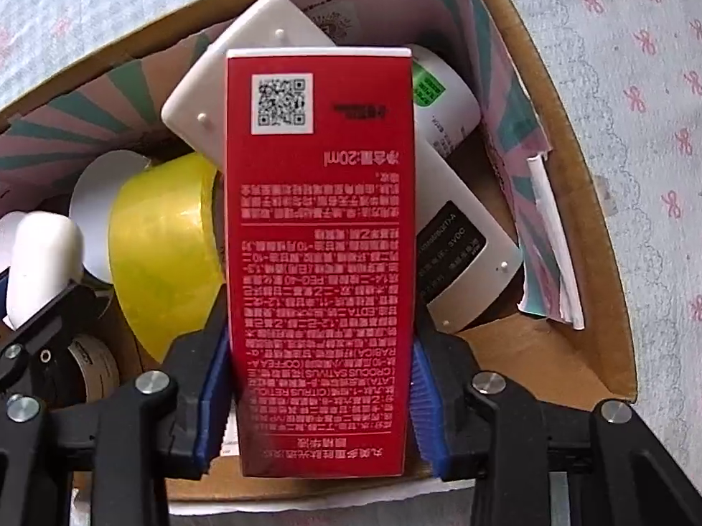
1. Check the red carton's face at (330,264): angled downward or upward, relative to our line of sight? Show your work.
Normal (right, down, forward): x=0.07, y=0.19, z=-0.98
Result: down
